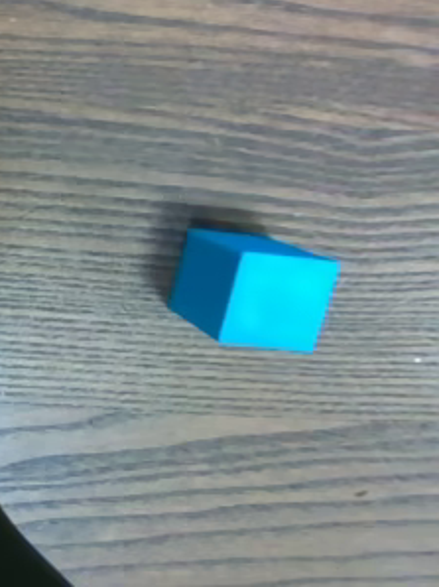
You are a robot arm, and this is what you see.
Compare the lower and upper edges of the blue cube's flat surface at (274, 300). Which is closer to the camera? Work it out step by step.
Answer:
Normal (right, down, forward): x=0.49, y=0.29, z=-0.82
Result: Upper.
